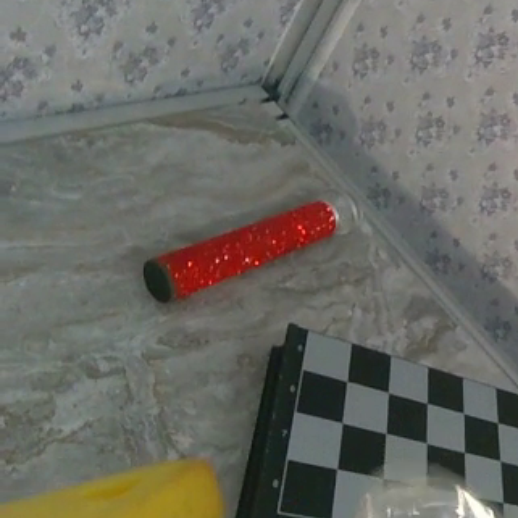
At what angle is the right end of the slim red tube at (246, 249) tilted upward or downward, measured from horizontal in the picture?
up by 21°
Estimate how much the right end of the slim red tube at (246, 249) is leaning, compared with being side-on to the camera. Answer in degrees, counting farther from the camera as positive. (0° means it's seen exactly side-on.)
35
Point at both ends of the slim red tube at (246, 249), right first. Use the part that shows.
(336, 214) and (147, 287)
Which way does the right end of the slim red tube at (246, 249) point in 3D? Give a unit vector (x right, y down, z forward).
(0.75, -0.33, 0.58)
